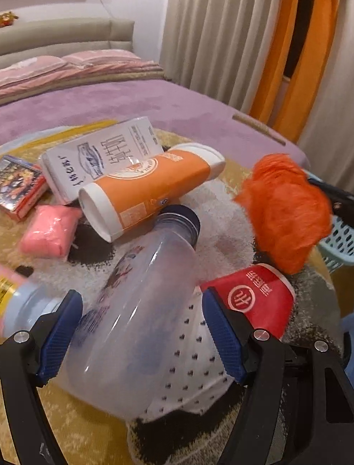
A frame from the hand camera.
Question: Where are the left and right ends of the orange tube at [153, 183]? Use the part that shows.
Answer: [88, 221] and [220, 149]

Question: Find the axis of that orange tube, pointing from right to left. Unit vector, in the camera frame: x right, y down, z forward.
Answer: x=-0.74, y=0.52, z=-0.42

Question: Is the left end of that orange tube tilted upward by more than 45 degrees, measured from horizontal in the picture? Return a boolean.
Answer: False

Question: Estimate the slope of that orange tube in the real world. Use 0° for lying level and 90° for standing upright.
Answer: 9 degrees

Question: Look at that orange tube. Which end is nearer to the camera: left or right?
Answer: The left end

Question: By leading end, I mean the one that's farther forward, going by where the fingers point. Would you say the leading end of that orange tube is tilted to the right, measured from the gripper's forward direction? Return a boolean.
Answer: True

